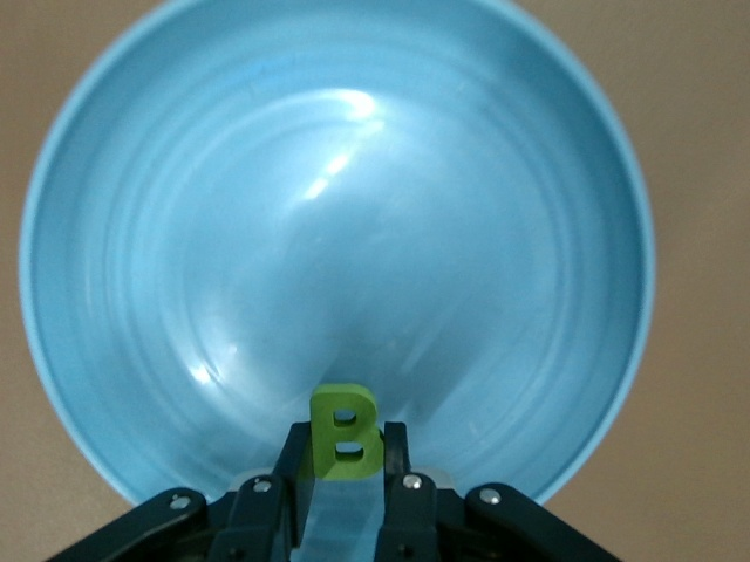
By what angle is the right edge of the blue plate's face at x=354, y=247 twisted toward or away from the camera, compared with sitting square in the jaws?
away by 2°

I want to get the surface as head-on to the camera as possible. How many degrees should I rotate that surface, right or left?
0°

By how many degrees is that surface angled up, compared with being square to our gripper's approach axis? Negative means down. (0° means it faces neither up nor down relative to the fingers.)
-4

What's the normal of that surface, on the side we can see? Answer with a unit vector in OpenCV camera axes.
x=0.05, y=0.18, z=-0.98

